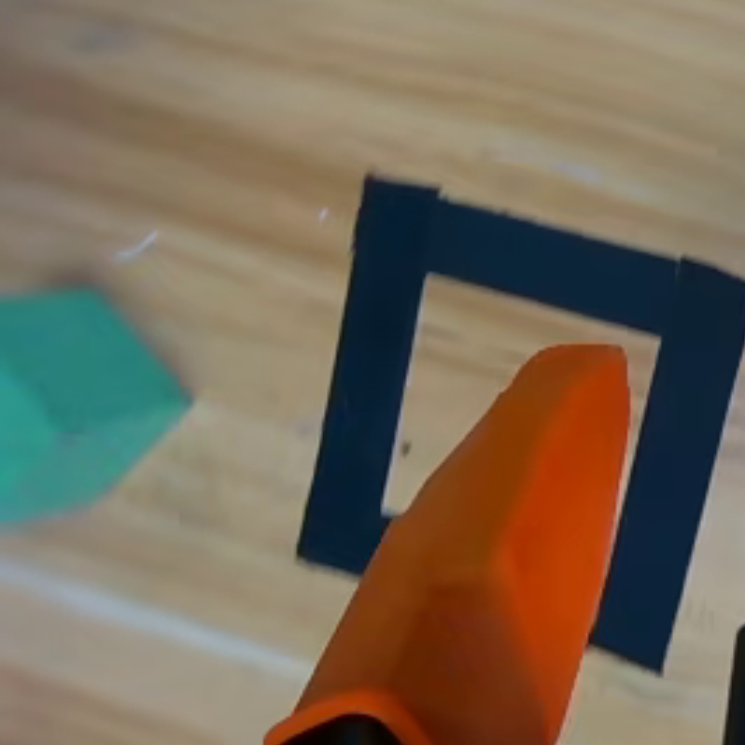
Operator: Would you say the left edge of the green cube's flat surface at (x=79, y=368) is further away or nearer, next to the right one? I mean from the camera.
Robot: Nearer
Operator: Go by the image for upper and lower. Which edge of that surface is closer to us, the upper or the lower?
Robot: Lower
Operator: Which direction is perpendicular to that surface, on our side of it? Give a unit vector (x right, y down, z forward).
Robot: (0.60, -0.61, -0.51)
